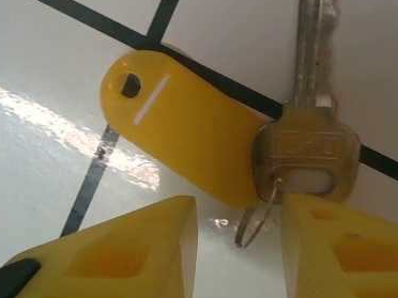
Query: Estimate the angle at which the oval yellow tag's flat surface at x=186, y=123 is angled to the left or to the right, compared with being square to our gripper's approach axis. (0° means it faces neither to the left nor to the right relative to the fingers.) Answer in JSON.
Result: {"direction": "left", "degrees": 7}
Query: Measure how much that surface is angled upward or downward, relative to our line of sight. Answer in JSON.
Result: {"direction": "down", "degrees": 19}
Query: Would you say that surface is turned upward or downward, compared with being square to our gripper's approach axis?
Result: Up.
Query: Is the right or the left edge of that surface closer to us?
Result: Right.
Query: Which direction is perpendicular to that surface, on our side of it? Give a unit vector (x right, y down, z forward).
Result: [-0.19, 0.37, -0.91]
